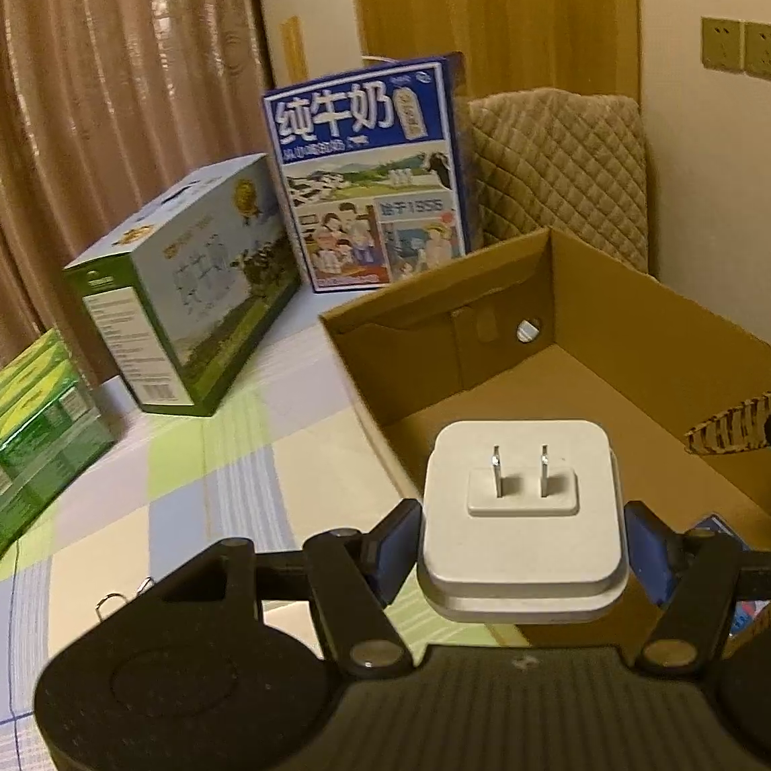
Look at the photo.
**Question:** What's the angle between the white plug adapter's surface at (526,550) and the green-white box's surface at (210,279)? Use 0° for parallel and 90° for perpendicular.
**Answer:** 87°.

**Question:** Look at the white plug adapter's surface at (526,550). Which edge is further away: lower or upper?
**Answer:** The upper edge.

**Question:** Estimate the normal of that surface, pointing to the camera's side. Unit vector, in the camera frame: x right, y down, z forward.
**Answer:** x=-0.22, y=-0.68, z=-0.70

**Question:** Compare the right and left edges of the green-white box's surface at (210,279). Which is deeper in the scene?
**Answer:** The right edge.

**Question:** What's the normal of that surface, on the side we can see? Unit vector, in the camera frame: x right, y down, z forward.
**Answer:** x=0.93, y=0.00, z=-0.36

